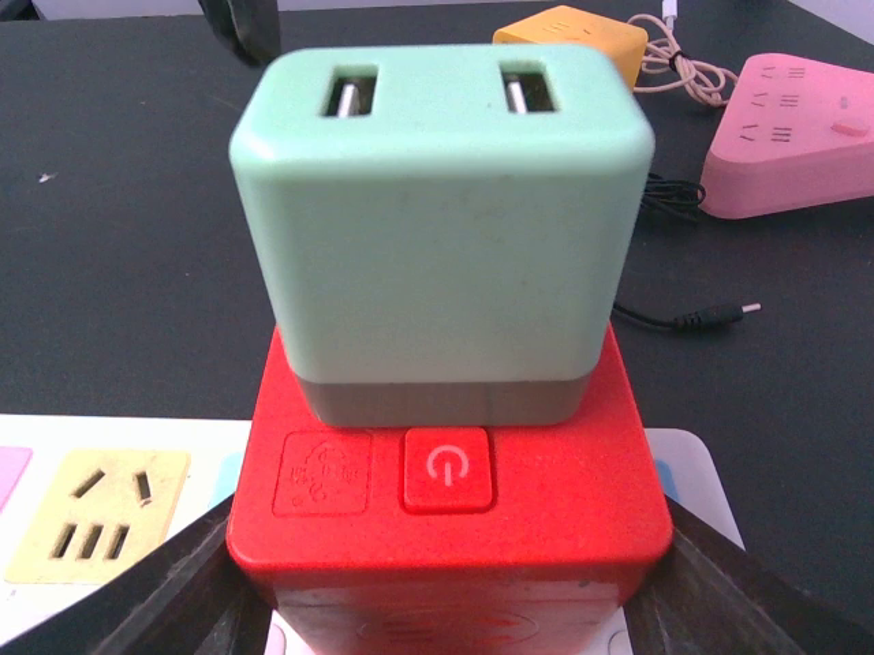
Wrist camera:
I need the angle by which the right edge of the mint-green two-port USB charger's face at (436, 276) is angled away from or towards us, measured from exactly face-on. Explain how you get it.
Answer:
Normal (right, down, forward): x=0.02, y=0.71, z=-0.70
Result: away by 1°
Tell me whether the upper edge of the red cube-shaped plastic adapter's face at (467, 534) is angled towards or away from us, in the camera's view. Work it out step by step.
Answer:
Normal (right, down, forward): x=-0.01, y=-0.67, z=-0.74
Result: away
